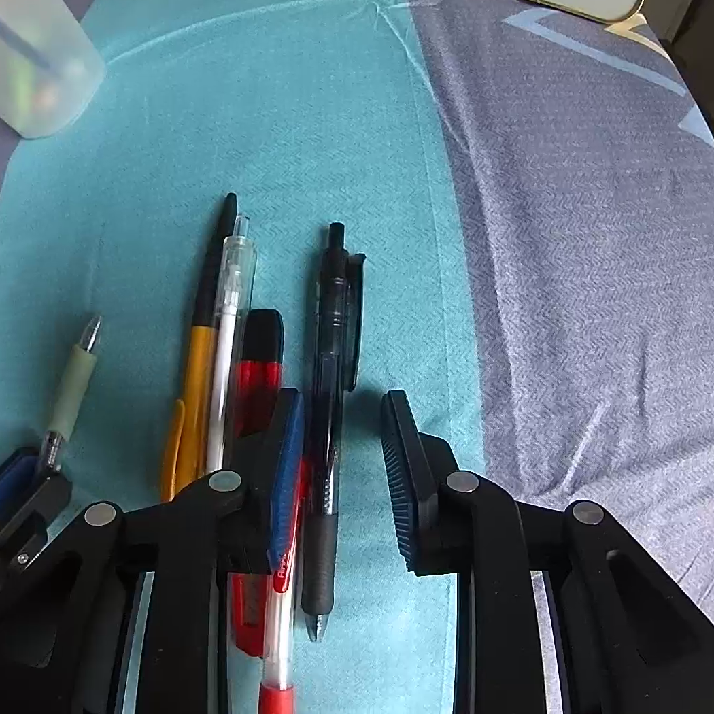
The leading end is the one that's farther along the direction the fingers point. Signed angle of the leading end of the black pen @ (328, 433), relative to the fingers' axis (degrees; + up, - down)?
57

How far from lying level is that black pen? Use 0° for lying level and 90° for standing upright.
2°

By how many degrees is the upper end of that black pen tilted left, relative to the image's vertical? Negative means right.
-5

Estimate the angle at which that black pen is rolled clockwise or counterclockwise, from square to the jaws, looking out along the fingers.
clockwise by 5°

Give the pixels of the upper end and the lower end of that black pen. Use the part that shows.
(345, 223) and (311, 640)

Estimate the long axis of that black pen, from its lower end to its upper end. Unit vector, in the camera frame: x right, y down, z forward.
(0.07, -0.98, 0.18)

